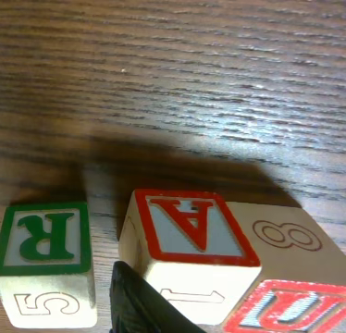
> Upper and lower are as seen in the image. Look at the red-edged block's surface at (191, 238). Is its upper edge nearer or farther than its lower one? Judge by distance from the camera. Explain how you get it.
Normal (right, down, forward): [0.24, -0.79, -0.56]
Result: farther
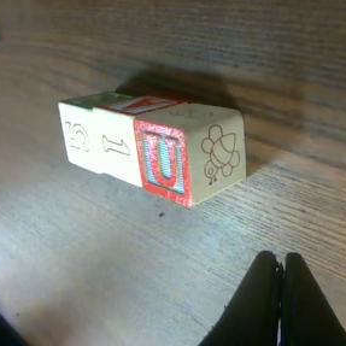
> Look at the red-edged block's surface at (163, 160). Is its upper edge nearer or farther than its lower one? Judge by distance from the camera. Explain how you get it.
Normal (right, down, forward): [-0.76, 0.31, -0.57]
Result: nearer
